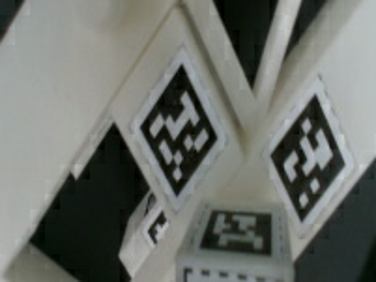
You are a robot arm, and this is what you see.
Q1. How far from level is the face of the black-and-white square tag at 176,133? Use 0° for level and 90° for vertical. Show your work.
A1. Normal (right, down, forward): [-0.03, 0.24, -0.97]
Up: [-0.04, 0.26, -0.97]
Result: 1 degree

